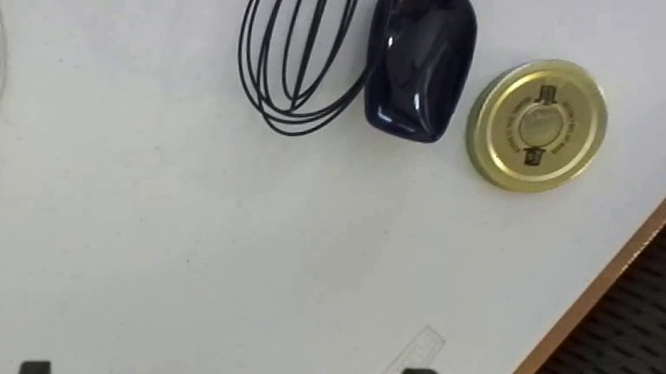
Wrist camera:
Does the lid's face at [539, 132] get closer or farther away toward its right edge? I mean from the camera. farther away
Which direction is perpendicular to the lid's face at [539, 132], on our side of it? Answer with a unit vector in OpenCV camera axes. [0.29, 0.02, -0.96]
